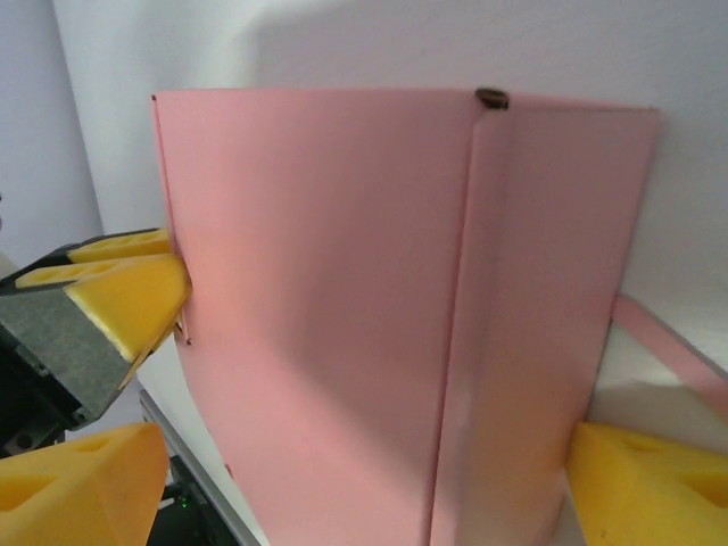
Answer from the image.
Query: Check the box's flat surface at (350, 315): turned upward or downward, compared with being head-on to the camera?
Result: down
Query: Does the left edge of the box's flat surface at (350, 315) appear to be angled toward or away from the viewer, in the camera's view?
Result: away
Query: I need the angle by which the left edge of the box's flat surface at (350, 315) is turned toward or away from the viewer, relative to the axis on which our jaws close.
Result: away by 50°
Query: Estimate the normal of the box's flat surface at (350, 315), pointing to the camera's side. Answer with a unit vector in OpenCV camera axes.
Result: [-0.77, 0.23, -0.59]
